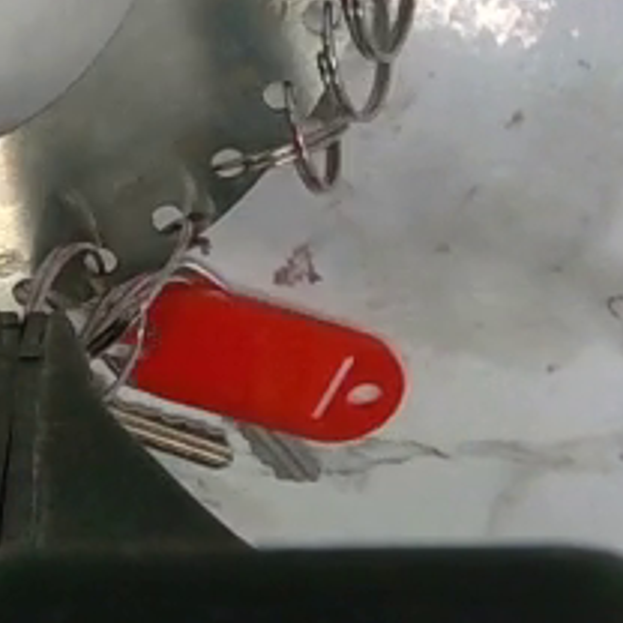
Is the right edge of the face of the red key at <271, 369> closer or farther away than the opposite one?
Farther away.
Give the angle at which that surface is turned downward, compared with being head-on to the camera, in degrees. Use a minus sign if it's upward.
37
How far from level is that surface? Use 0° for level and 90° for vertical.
6°.
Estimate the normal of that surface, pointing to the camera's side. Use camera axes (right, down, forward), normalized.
(0.18, 0.55, -0.81)
